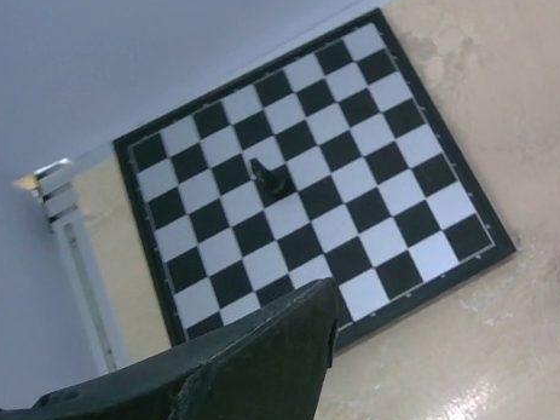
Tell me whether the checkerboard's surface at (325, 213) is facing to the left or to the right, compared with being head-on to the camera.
Left
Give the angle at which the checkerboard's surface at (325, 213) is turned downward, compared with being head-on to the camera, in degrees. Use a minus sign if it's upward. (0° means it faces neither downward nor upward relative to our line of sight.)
-19
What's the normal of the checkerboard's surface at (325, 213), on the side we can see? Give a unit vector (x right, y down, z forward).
[-0.47, -0.31, -0.83]
